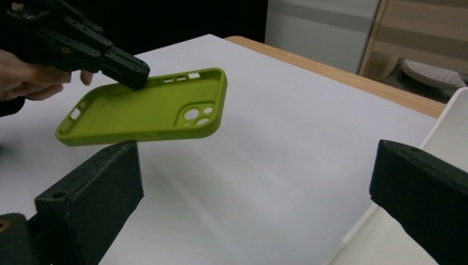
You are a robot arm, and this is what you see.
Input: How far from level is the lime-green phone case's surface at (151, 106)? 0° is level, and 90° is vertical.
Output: 15°
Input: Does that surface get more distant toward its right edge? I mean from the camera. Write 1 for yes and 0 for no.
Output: 0
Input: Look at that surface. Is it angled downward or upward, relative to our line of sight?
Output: upward
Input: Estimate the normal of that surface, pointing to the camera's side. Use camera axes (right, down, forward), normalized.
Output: x=-0.22, y=-0.65, z=-0.73
